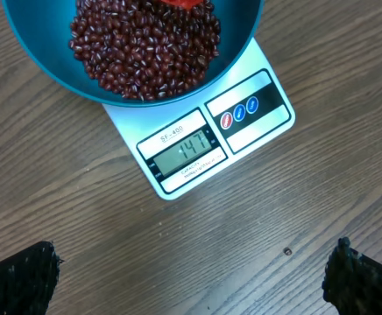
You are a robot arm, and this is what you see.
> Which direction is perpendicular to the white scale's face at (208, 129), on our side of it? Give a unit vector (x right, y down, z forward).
[0.11, 0.09, -0.99]
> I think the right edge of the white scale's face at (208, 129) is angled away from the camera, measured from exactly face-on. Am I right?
yes
